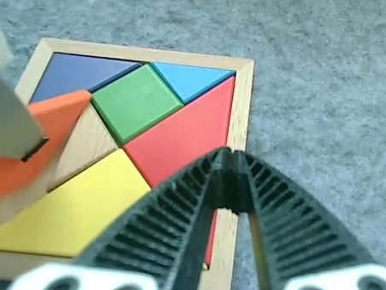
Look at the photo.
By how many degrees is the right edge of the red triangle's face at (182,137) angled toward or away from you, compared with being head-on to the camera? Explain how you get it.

Normal (right, down, forward): [-0.06, -0.43, -0.90]
Result: 5° toward

